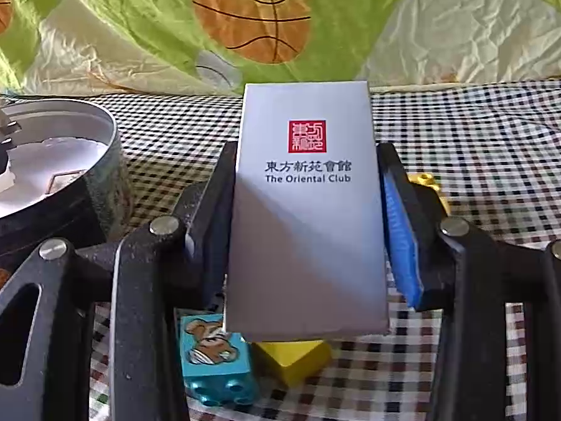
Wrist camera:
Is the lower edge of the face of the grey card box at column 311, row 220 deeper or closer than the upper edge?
Closer
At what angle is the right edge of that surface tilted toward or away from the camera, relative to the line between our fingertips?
Toward by 3°
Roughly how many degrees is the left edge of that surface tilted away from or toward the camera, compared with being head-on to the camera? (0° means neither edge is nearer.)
Away by 2°
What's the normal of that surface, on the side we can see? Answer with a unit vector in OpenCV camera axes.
[-0.11, -0.29, -0.95]
